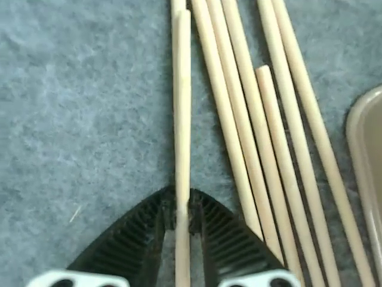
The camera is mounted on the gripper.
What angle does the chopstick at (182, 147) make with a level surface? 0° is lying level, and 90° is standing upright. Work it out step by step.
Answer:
Ends: upper (185, 9); lower (180, 286)
Axis, lower to upper (right, down, forward): [0.02, -1.00, -0.09]
Up: [0.08, 0.14, -0.99]
Result: 3°
